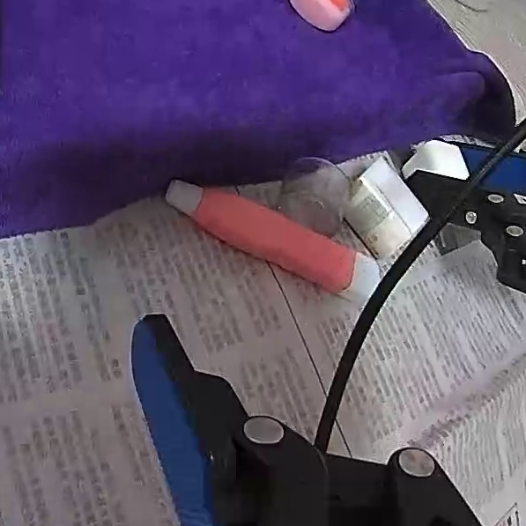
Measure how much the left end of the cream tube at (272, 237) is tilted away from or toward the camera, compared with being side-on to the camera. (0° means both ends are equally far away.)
Toward by 17°.
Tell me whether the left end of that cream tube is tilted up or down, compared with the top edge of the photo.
Up.
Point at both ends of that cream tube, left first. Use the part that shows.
(168, 187) and (374, 288)
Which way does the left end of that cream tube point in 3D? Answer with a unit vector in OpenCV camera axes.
x=-0.87, y=-0.41, z=-0.28
